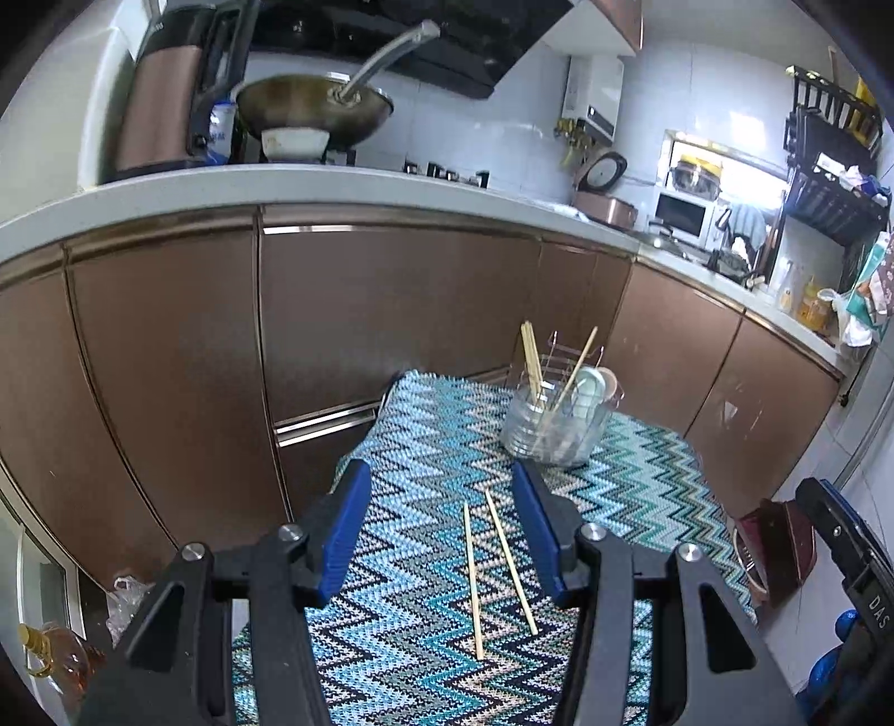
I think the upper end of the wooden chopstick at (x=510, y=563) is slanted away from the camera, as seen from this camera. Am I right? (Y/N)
Y

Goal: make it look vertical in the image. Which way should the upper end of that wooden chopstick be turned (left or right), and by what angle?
Turn it right by 19°.

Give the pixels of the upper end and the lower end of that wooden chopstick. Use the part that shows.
(x=486, y=489) and (x=534, y=635)

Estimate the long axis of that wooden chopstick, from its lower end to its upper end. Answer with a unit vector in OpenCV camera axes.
x=-0.17, y=-0.48, z=0.86

